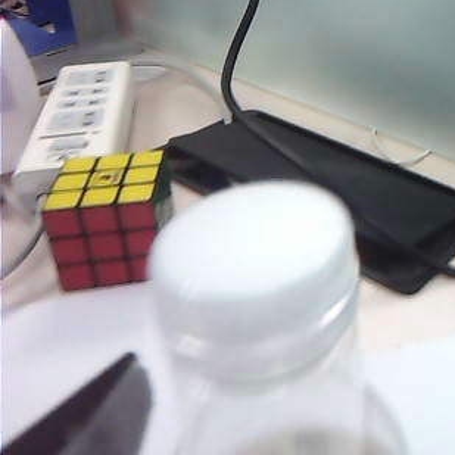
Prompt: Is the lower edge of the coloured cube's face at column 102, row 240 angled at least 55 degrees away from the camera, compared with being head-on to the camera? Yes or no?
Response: No.

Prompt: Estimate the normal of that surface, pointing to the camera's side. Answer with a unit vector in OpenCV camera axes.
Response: [-0.05, 0.56, -0.83]

